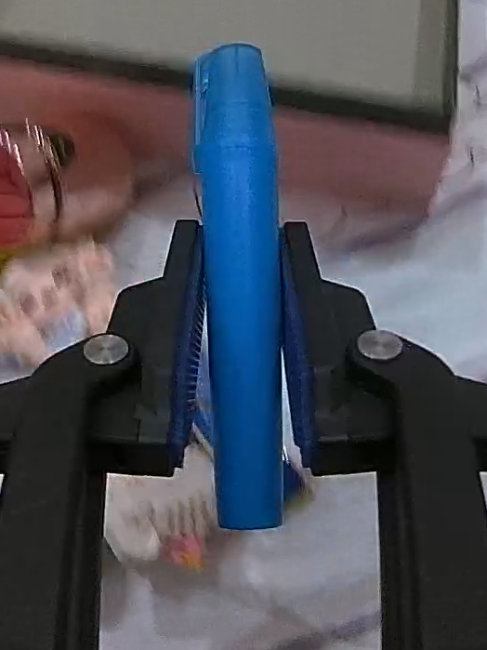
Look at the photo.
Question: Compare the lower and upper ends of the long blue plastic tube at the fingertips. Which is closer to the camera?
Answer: lower

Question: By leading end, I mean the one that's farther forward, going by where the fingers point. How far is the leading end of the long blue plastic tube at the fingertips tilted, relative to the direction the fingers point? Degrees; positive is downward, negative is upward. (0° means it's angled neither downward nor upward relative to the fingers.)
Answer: -46

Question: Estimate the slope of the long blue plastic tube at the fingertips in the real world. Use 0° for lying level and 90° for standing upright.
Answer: 11°

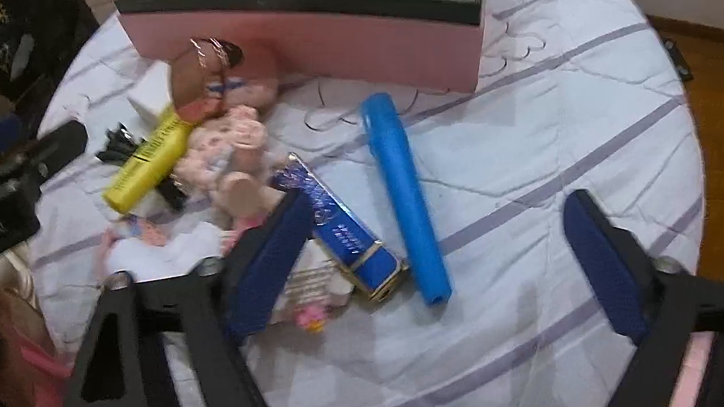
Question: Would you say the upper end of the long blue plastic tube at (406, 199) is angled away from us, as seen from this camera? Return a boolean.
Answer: true

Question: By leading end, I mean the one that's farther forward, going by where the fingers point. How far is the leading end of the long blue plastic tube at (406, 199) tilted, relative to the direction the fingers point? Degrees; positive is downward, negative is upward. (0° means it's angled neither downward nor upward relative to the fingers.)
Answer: -36

